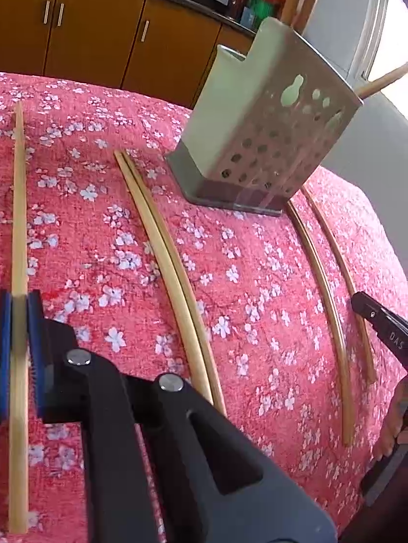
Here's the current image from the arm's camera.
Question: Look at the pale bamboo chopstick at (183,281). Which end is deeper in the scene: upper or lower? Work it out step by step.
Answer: Ends: upper (124,150); lower (221,417)
Axis, lower to upper (right, down, forward): [-0.39, -0.85, 0.34]
Result: The upper end.

